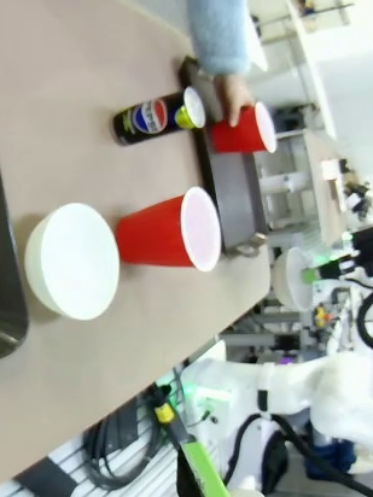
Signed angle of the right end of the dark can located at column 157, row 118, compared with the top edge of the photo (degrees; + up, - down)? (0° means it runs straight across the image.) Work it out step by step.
Ends: right column 203, row 106; left column 112, row 130
Result: 15

